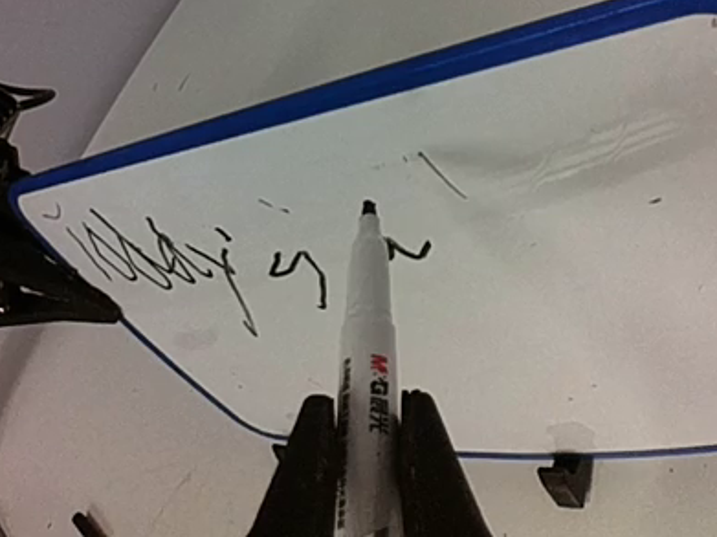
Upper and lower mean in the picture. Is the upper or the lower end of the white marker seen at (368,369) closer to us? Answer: Lower.
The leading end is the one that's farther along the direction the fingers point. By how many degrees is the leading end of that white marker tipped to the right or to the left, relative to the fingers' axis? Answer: 0°.
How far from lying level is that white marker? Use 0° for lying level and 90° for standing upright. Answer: 19°.
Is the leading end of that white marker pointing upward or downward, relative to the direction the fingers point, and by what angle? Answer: Down by 2°.
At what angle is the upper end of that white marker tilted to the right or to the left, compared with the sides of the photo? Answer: Right by 1°.
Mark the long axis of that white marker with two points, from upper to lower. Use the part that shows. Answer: (370,202) and (366,536)
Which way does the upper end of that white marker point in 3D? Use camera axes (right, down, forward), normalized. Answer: (0.02, -0.64, 0.77)
